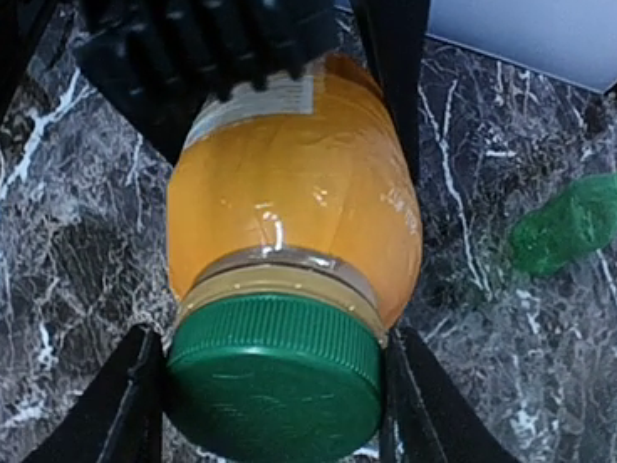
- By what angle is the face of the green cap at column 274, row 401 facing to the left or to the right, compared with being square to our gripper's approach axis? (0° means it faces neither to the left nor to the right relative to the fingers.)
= 5 degrees to the left
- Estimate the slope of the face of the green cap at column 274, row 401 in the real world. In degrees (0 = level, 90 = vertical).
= 60 degrees
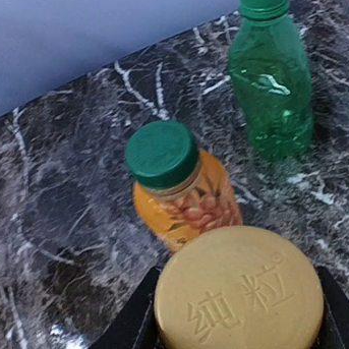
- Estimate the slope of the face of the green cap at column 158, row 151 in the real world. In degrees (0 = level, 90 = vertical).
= 1 degree
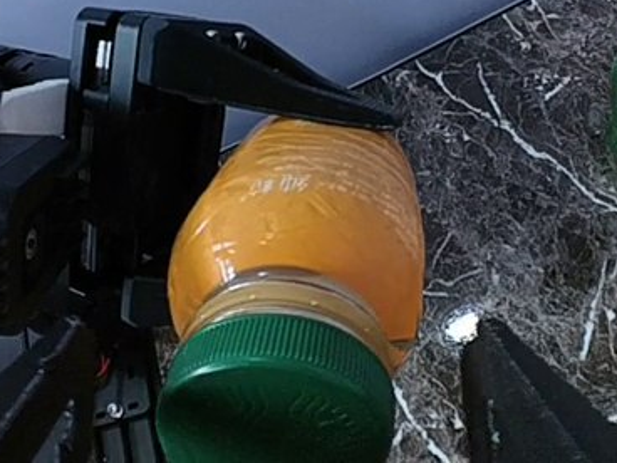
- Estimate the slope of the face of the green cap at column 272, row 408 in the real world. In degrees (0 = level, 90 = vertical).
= 60 degrees
